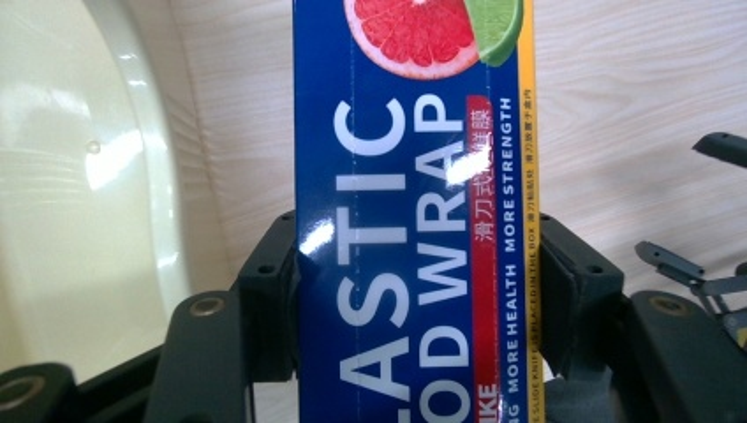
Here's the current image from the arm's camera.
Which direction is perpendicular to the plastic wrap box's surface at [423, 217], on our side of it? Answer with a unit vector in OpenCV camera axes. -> x=0.02, y=-0.03, z=-1.00
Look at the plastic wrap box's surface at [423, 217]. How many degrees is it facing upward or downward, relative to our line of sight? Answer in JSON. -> {"direction": "up", "degrees": 1}
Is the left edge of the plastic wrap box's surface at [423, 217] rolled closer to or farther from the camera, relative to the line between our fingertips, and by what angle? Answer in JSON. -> {"direction": "closer", "degrees": 1}
